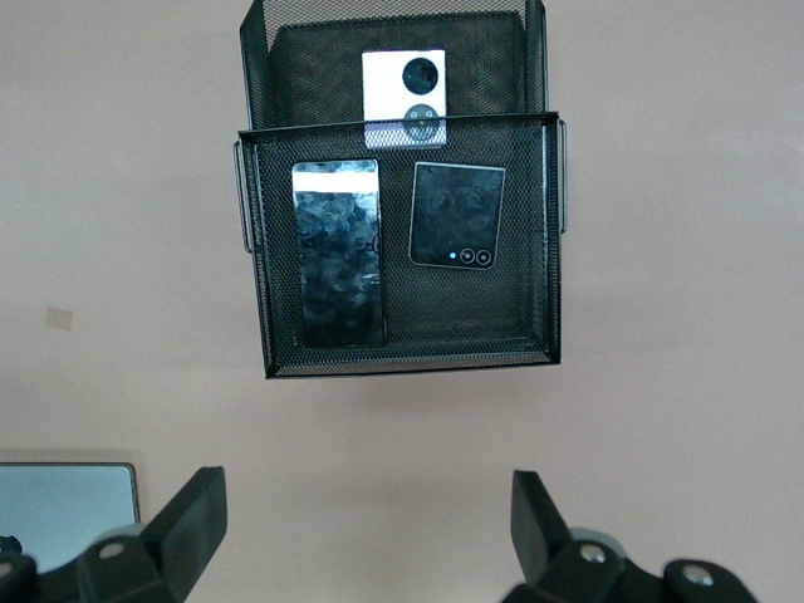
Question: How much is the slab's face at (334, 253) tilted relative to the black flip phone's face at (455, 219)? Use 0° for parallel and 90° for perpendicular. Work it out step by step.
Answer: Normal (right, down, forward): [-0.04, 0.19, -0.98]
Other normal: [-0.04, 0.18, -0.98]
Result: 0 degrees

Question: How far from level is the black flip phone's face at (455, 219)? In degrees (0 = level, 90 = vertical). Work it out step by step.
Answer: Normal (right, down, forward): [-0.04, 0.18, -0.98]
Up: [-0.02, 0.15, -0.99]
Result: 2 degrees

